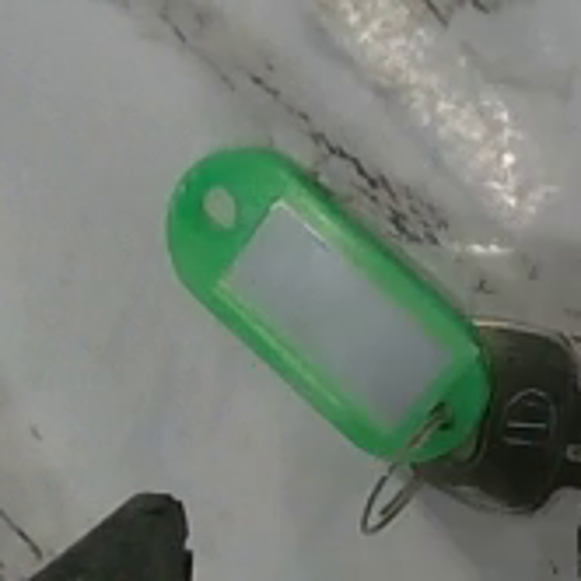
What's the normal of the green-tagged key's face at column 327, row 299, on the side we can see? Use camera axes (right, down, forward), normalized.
[-0.42, 0.20, -0.89]

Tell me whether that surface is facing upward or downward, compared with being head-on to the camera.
downward

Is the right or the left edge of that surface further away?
the left edge

